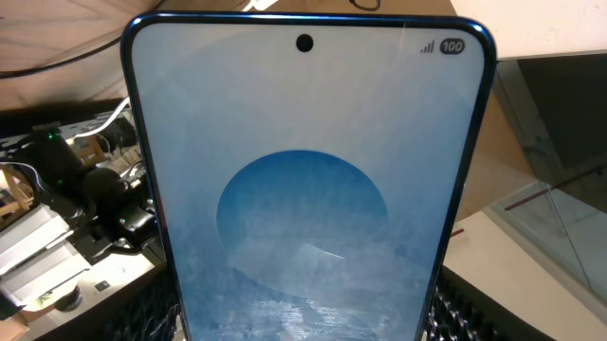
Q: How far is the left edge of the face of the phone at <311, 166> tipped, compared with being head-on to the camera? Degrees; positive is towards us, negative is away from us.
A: -1
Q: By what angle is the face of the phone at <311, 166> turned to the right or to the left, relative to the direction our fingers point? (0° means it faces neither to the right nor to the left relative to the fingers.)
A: 1 degree left
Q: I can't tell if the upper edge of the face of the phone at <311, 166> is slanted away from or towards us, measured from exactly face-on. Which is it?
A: Towards
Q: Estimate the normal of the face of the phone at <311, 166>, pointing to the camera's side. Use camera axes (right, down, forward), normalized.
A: (-0.04, 0.40, -0.92)
